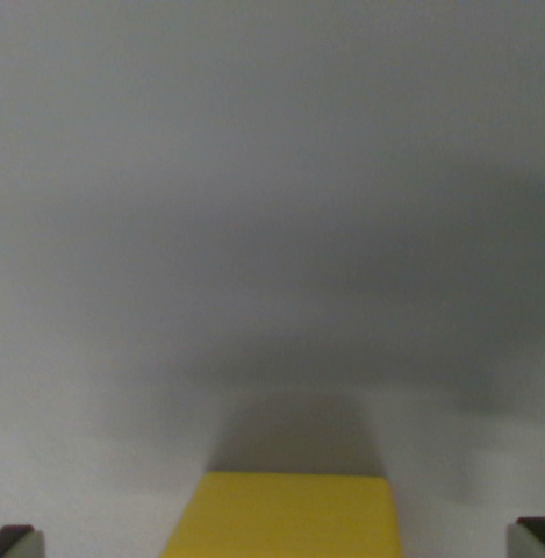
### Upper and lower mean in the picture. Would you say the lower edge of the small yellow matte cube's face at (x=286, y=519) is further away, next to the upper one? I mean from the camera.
no

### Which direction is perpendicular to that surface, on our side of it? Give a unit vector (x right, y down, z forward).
x=0.00, y=-0.99, z=-0.10

